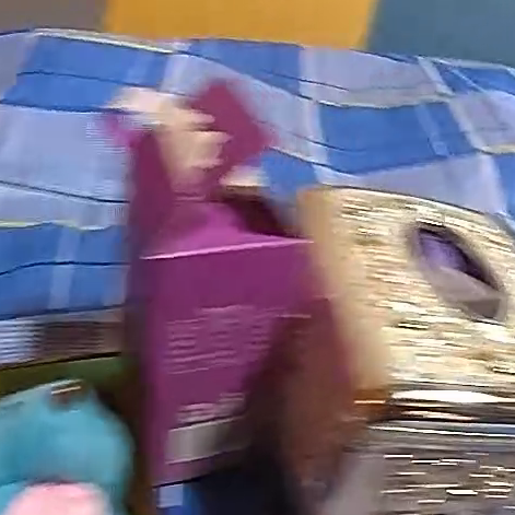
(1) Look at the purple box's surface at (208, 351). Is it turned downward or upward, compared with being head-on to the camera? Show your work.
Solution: Normal (right, down, forward): [0.30, 0.48, -0.83]
Result: down
